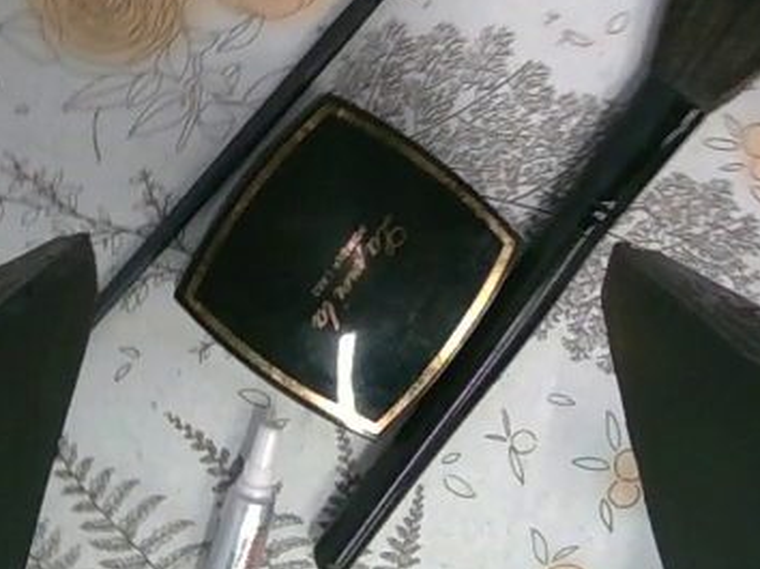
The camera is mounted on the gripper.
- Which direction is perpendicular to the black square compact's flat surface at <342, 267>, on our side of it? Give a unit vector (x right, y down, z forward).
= (0.15, 0.16, -0.98)
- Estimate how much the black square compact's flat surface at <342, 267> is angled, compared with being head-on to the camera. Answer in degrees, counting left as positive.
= -7
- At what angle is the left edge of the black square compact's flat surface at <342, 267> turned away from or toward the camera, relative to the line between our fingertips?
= 7 deg toward
